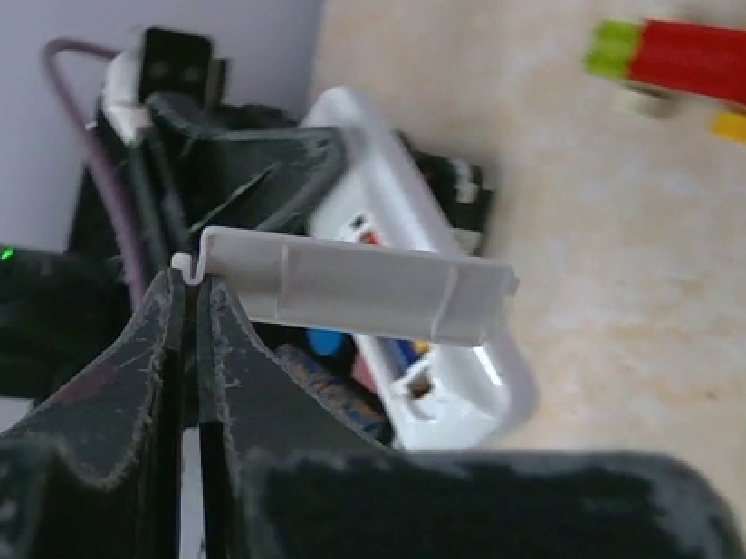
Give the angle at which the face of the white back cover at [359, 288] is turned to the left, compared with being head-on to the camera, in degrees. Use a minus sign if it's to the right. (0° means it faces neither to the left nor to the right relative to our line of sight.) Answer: -7
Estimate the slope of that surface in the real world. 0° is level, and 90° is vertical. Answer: 66°
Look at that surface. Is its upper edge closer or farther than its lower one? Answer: Closer
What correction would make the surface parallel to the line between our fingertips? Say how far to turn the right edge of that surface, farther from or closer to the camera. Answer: Turn it farther from the camera by 4°
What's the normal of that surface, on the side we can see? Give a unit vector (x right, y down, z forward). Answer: (0.13, 0.30, -0.95)
